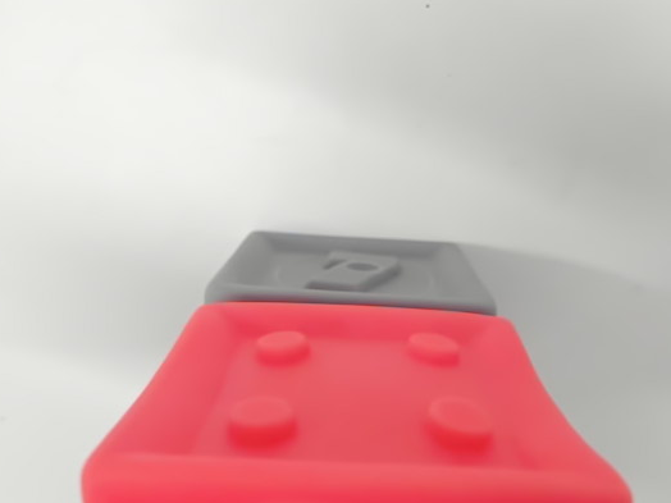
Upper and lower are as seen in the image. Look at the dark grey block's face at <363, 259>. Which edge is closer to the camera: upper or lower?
Lower

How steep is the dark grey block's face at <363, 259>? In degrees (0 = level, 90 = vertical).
88 degrees

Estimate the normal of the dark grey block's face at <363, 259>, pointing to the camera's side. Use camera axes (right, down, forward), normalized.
x=0.07, y=-0.97, z=-0.23

